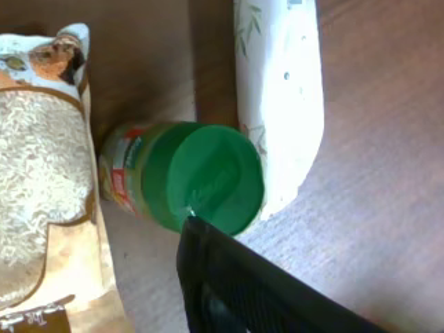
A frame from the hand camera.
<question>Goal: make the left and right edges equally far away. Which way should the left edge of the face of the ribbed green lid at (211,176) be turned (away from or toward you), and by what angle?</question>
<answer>Turn it away from me by 41°</answer>
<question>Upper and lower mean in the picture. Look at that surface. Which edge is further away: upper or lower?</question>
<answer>Lower</answer>
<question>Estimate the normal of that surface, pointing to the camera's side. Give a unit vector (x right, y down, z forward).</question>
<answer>x=0.66, y=0.11, z=-0.74</answer>
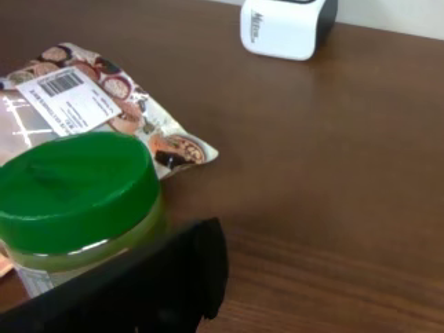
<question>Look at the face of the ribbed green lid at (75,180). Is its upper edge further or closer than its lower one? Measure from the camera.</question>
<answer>Further</answer>
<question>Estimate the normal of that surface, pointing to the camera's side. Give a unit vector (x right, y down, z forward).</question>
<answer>x=-0.13, y=-0.77, z=-0.62</answer>
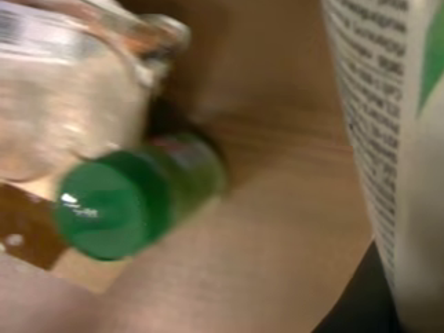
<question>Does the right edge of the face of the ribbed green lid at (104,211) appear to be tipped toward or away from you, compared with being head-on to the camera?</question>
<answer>Toward</answer>
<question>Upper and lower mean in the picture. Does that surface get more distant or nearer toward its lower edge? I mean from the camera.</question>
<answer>More distant</answer>
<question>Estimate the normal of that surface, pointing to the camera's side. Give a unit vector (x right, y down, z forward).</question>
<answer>x=-0.52, y=0.27, z=-0.81</answer>
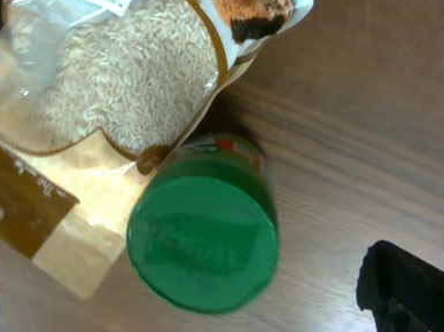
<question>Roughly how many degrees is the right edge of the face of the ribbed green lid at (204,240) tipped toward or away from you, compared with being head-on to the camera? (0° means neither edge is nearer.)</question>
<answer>Toward by 8°</answer>
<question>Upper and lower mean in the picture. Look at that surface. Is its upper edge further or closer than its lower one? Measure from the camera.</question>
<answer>Closer</answer>
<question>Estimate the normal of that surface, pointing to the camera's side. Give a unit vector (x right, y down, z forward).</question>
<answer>x=-0.07, y=0.31, z=-0.95</answer>
